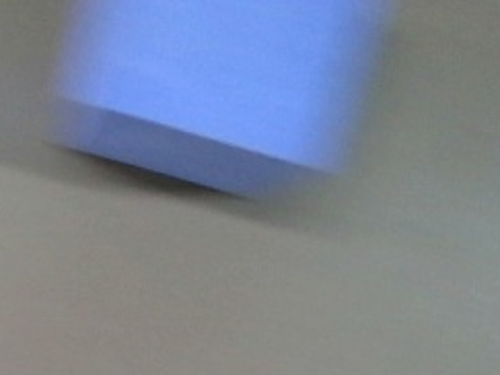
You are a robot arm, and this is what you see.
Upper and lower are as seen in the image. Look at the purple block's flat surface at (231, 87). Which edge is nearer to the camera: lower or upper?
The lower edge
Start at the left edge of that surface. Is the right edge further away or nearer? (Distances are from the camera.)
Further away
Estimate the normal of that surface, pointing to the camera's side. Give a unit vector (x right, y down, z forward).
(0.31, -0.12, -0.94)
